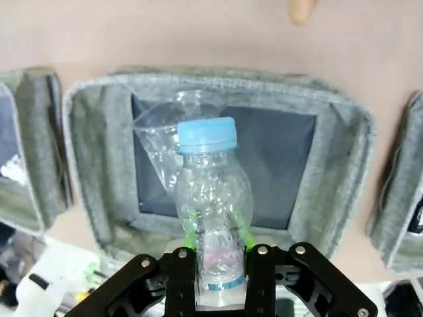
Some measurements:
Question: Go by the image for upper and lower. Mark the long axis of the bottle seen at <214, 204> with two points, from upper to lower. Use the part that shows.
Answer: <206, 119> and <223, 290>

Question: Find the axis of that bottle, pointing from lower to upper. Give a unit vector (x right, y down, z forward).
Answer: [-0.10, -0.98, 0.18]

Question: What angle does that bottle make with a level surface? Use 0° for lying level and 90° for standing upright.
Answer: 31°

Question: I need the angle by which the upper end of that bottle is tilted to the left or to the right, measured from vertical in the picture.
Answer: 6° left

